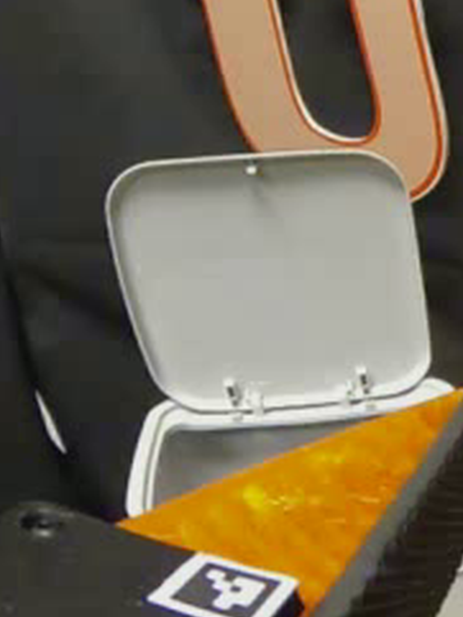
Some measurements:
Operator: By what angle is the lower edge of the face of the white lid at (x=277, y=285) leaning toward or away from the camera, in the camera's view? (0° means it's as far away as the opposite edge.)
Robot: 23° away
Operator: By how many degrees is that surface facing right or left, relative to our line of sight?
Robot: 4° right
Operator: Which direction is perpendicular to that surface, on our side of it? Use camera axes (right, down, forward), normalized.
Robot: [0.02, 0.42, -0.91]
